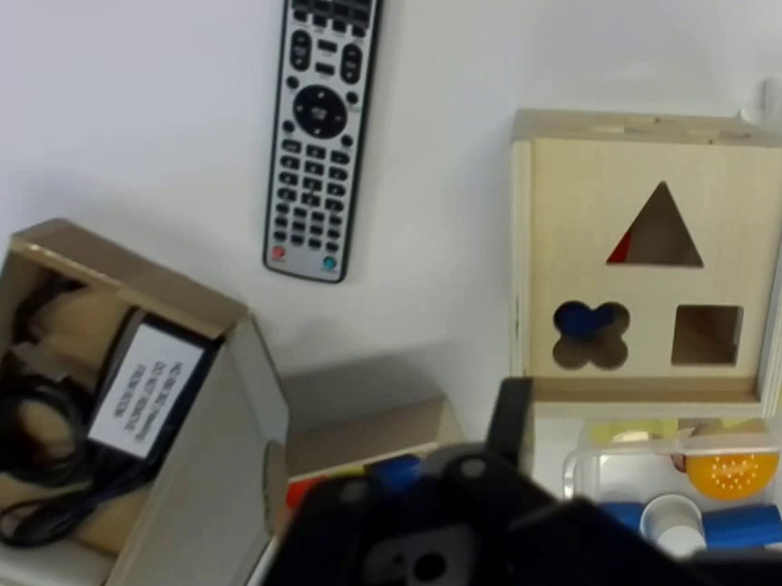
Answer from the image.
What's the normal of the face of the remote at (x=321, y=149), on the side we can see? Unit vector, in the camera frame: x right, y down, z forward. x=-0.14, y=0.35, z=-0.93
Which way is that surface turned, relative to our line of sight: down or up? Down.
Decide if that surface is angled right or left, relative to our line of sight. Left.
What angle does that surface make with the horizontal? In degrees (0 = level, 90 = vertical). 2 degrees.
